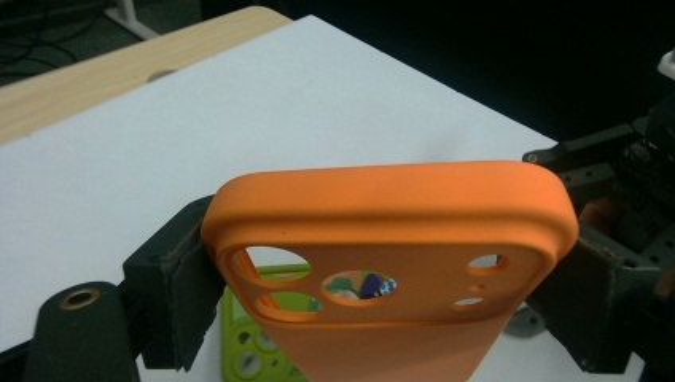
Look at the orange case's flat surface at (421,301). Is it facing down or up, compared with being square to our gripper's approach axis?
down
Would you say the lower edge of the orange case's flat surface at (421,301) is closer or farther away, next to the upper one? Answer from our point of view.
farther away
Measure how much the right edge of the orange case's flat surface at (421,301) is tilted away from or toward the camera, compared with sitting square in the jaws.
toward by 2 degrees
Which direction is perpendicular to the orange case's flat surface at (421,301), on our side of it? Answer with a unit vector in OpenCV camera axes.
[-0.03, 0.74, -0.67]
